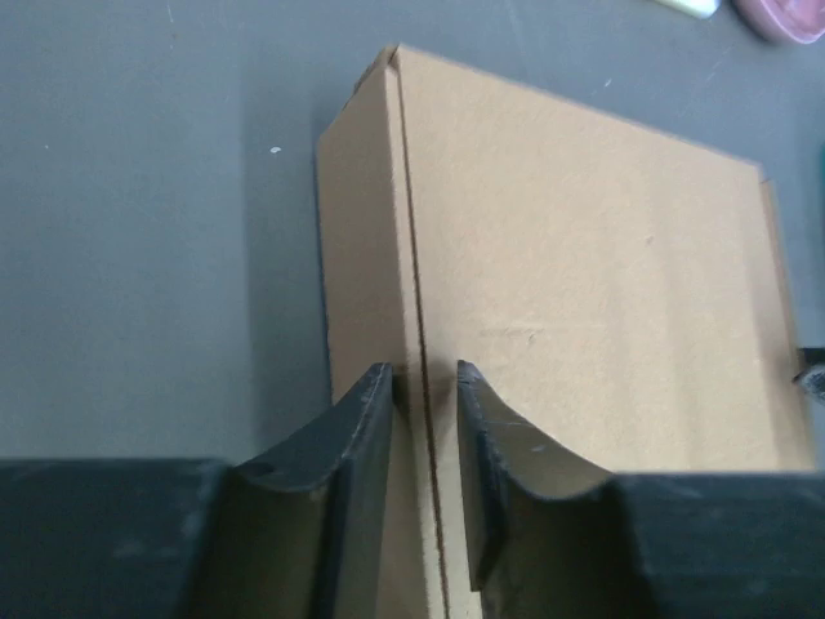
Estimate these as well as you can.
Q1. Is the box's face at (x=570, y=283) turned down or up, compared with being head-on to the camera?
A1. Up

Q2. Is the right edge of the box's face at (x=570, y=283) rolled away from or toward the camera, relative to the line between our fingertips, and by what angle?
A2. Away by 33°

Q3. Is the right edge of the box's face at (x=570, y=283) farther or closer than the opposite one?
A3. Farther

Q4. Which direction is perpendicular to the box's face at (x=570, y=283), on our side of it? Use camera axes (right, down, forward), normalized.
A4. (0.51, -0.15, -0.85)

